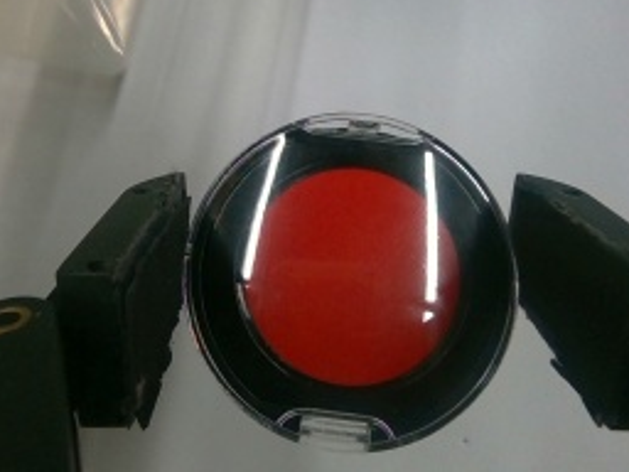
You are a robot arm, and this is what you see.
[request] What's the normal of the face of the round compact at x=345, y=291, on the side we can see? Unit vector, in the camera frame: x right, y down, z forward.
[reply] [0.01, -0.16, -0.99]
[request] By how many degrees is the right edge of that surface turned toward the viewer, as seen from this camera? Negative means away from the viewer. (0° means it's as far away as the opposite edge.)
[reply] -4
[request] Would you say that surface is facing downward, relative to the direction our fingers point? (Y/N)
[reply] N
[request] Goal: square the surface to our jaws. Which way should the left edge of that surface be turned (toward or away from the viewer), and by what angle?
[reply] turn it toward the viewer by 1 degree
